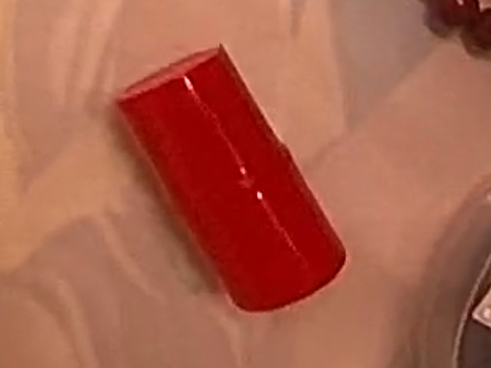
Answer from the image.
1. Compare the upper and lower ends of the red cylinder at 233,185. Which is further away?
lower
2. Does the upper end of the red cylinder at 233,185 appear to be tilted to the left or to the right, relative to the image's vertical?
left
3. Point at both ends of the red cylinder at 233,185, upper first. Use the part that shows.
169,66 and 299,300
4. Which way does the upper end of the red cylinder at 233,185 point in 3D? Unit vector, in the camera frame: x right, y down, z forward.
x=-0.44, y=-0.86, z=-0.25
